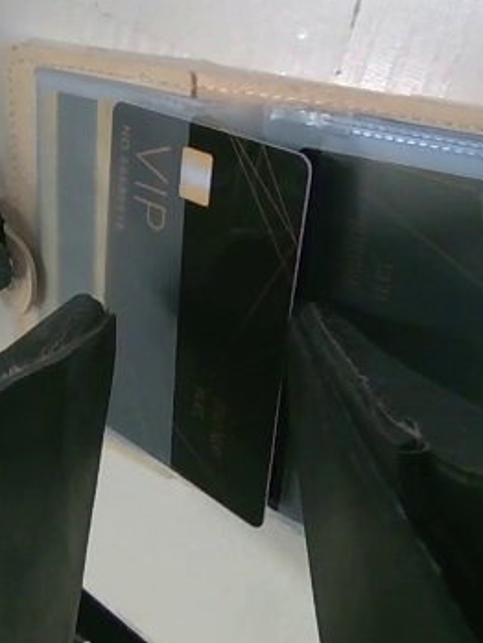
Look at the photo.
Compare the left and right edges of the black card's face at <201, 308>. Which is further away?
the left edge
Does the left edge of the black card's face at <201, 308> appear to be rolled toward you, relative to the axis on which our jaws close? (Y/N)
N
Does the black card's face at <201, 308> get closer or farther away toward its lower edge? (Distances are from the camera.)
farther away
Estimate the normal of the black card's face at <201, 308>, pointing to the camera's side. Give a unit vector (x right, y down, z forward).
(-0.59, 0.31, -0.75)
